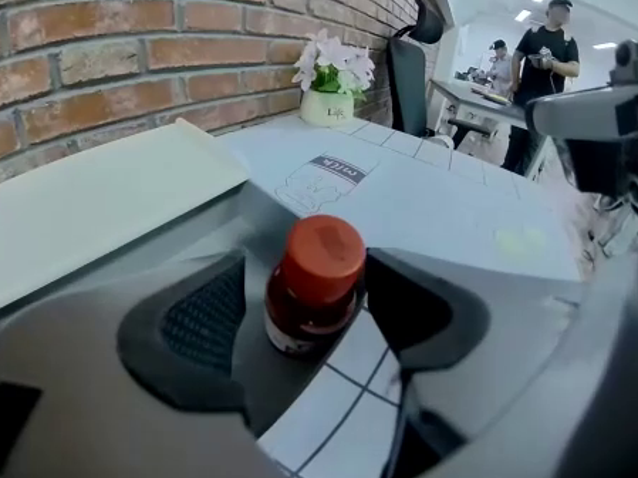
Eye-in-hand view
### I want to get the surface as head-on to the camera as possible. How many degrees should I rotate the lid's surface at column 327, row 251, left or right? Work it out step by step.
Normal (right, down, forward): [0.08, -0.53, -0.85]
Result: turn it left by 7°

